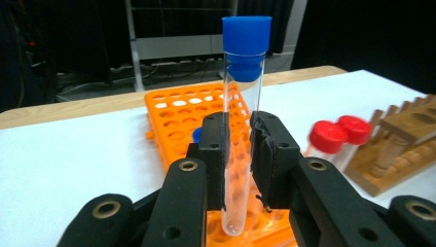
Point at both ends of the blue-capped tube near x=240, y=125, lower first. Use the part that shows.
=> x=233, y=235 and x=248, y=16
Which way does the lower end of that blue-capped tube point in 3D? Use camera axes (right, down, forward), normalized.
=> x=-0.01, y=0.88, z=0.47
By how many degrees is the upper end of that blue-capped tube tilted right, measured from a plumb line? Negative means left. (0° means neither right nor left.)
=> -4
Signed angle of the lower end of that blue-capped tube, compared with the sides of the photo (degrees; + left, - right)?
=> 4
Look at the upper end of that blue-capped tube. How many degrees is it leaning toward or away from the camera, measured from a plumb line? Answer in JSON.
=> {"direction": "away", "degrees": 5}
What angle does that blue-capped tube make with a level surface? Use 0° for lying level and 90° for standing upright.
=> 83 deg
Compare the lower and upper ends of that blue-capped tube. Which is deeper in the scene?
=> lower
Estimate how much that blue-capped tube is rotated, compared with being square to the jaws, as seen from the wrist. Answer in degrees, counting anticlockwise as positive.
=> -1
